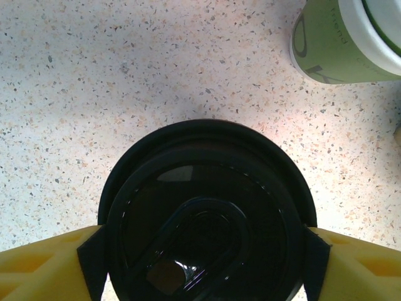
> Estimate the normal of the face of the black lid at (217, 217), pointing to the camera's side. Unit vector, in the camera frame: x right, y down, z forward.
[-0.09, 0.10, -0.99]
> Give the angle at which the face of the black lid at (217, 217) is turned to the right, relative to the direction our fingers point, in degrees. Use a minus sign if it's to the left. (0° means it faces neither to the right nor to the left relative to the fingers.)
-5
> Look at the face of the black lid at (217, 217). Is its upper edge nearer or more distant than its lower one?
nearer
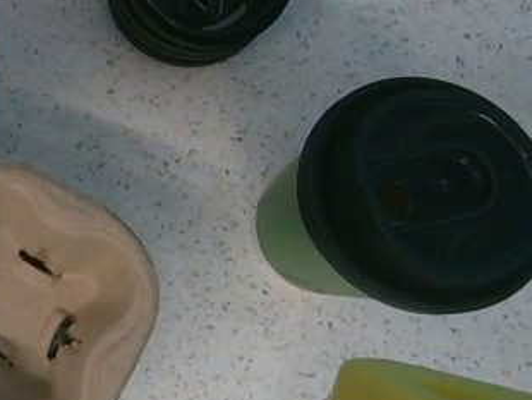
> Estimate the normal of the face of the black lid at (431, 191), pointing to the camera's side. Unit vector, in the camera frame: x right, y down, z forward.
[0.34, -0.22, -0.92]
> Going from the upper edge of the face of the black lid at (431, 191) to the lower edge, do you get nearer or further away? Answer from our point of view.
nearer
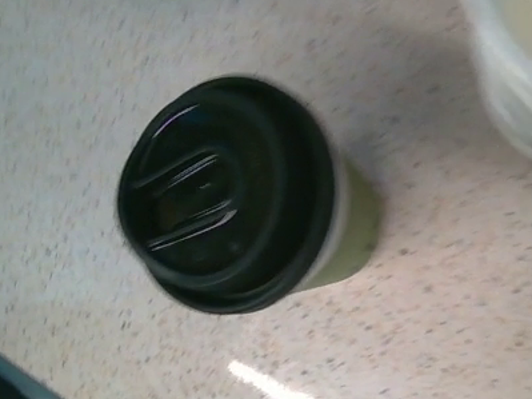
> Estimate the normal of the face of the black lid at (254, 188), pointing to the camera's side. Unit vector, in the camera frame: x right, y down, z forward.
[-0.52, -0.18, -0.84]
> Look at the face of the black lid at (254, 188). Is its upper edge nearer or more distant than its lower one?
more distant
